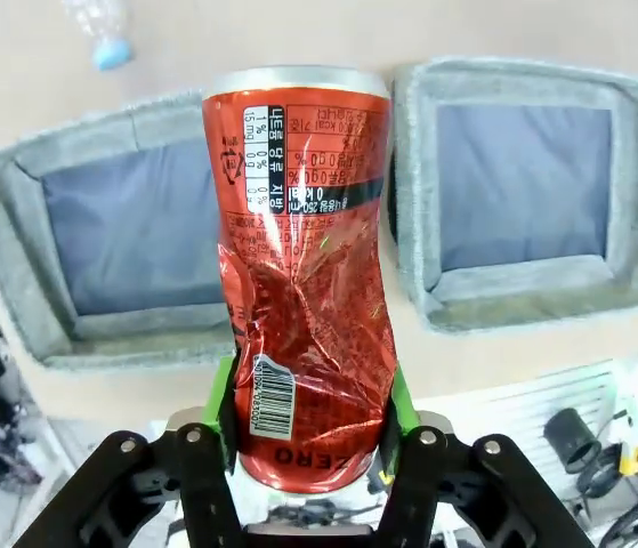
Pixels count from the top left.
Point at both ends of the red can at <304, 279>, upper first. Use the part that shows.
<291, 66> and <314, 492>

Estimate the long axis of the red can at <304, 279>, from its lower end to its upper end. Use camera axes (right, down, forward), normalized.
(-0.04, -0.95, -0.32)

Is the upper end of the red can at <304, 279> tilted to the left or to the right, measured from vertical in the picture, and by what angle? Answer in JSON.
{"direction": "left", "degrees": 3}

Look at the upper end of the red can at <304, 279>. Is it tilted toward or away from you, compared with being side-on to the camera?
Toward

